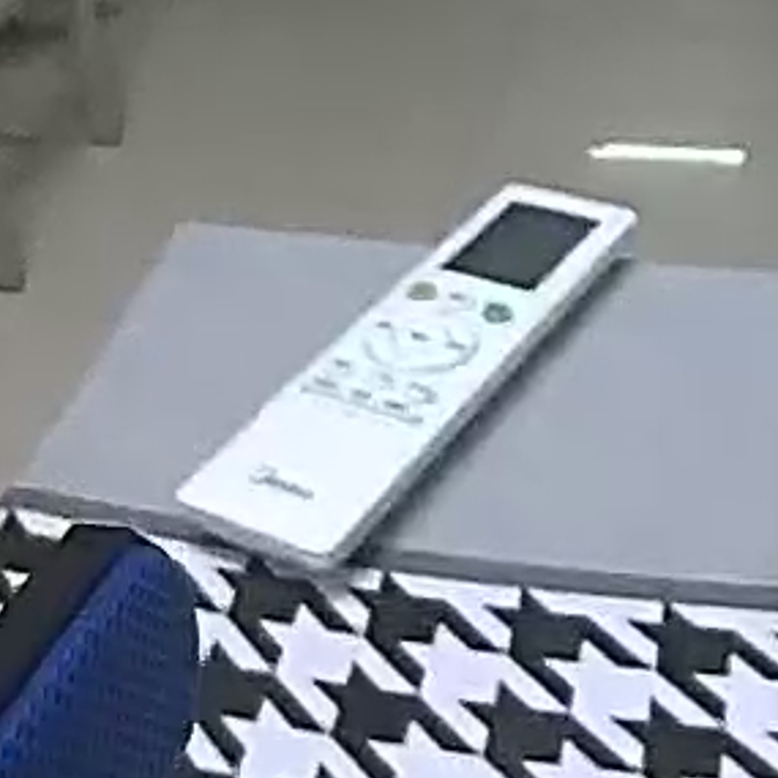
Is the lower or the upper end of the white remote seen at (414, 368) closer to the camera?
Lower
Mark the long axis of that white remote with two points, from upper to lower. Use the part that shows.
(602, 180) and (228, 556)
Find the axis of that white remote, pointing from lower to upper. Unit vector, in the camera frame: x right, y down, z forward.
x=0.53, y=-0.52, z=0.67
